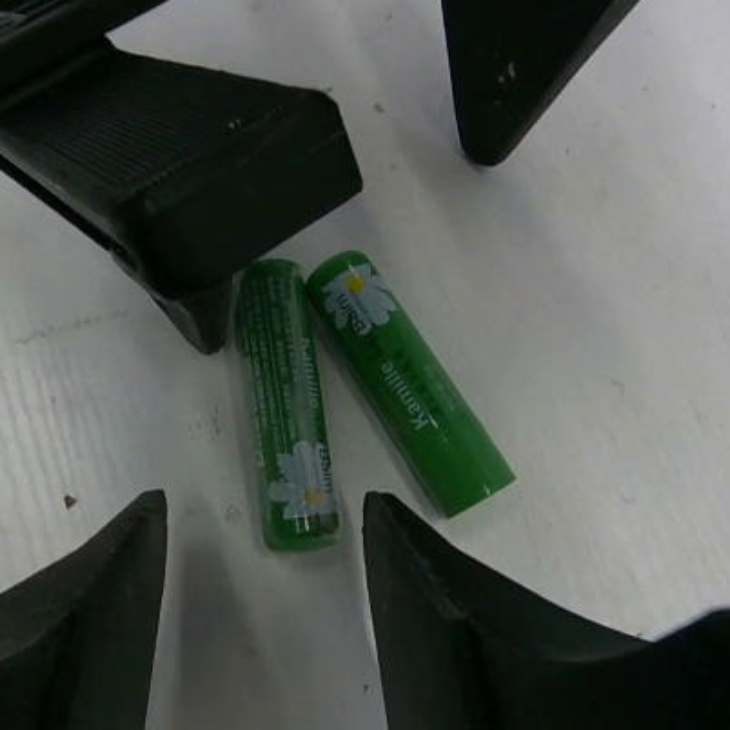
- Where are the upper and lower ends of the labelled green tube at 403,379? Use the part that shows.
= 329,260 and 478,501
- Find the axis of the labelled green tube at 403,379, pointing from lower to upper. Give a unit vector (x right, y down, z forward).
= (-0.51, -0.84, 0.20)
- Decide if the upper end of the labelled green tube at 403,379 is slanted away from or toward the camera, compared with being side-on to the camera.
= Away from the camera.
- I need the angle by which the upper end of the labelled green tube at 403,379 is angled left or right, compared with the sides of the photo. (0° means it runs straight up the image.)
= Left by 32 degrees.
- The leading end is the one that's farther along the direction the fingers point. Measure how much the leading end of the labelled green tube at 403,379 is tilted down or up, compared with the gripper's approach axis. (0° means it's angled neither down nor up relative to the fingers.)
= Up by 27 degrees.
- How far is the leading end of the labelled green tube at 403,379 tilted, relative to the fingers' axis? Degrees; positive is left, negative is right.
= 31
